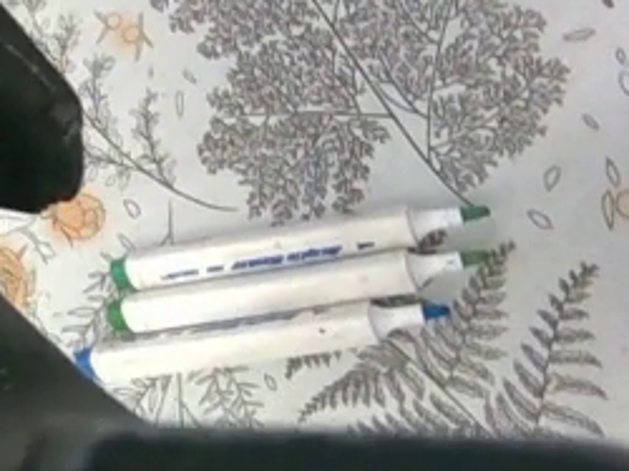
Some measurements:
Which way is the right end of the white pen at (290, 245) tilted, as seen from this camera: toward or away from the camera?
toward

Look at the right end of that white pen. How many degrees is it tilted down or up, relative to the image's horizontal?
up by 9 degrees

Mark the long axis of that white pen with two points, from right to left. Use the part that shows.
(487, 213) and (112, 274)

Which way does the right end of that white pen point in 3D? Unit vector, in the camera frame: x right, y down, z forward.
[0.97, -0.19, -0.17]

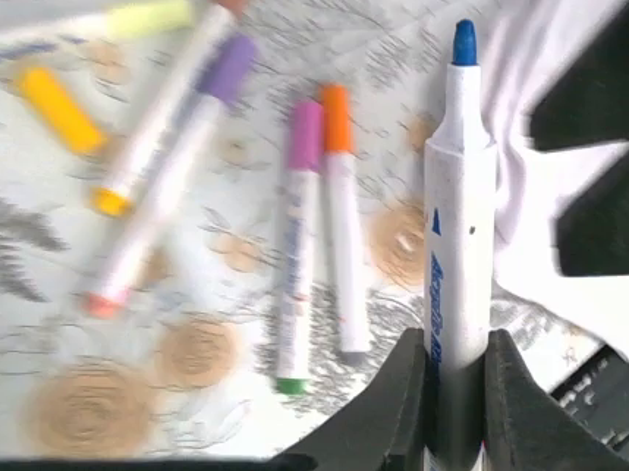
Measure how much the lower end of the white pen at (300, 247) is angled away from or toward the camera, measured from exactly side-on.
toward by 7 degrees

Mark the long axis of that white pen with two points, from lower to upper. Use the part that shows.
(293, 394) and (308, 100)

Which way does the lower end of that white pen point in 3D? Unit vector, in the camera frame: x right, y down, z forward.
[-0.05, 0.99, -0.13]

